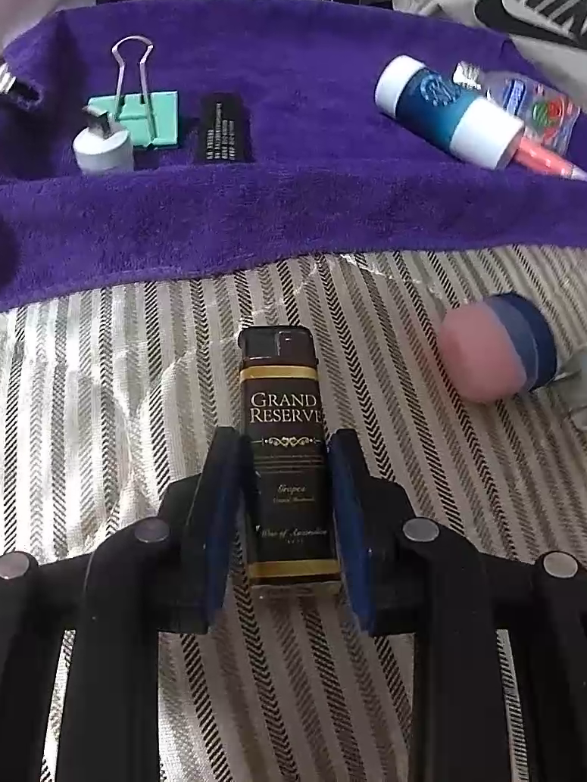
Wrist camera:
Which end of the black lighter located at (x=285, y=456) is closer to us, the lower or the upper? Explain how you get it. Ends: upper (x=276, y=325); lower (x=294, y=585)
Axis, lower to upper (right, down, forward): (-0.07, -0.90, 0.43)
Result: lower
